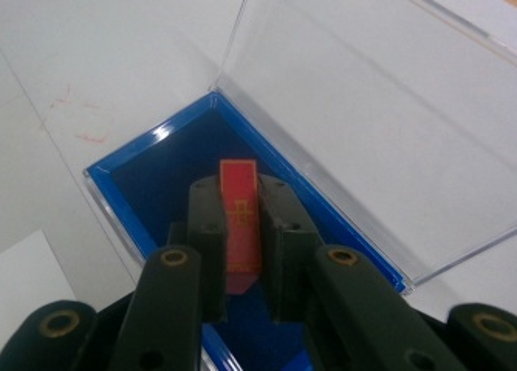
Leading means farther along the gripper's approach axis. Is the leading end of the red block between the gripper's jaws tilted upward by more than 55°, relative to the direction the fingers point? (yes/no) no
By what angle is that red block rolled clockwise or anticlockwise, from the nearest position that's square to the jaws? 1° anticlockwise
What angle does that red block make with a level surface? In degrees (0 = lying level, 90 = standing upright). 0°
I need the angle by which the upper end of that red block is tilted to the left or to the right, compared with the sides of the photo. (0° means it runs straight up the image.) 3° to the left
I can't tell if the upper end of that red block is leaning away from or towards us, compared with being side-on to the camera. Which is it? away from us
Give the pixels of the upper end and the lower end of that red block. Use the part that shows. (238, 159) and (245, 292)
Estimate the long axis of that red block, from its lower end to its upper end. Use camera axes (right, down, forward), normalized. x=-0.07, y=-0.91, z=0.42
